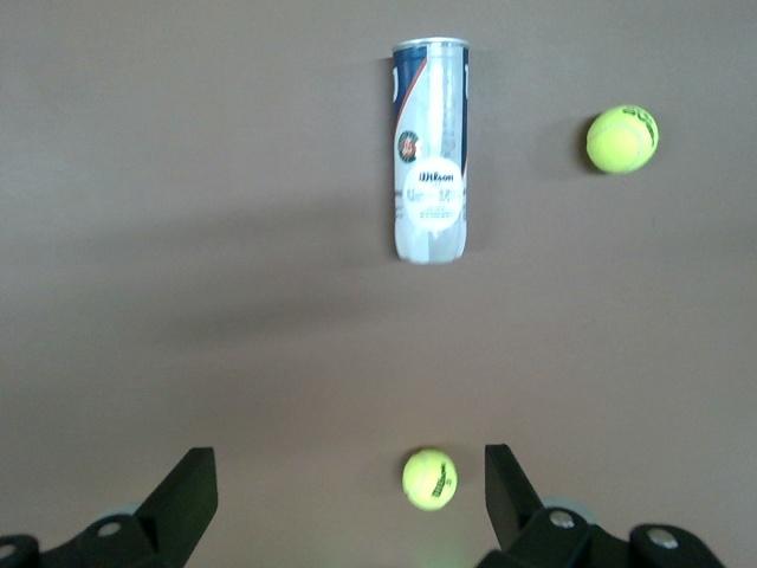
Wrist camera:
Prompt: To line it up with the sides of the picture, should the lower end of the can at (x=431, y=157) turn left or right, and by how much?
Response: Turn it right by 2 degrees.

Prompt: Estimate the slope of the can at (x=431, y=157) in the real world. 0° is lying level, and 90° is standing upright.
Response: 3 degrees.

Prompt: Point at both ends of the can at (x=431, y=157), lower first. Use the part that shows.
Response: (x=427, y=263) and (x=435, y=38)

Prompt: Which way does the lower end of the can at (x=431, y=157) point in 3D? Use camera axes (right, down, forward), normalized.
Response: (-0.01, 0.97, 0.23)

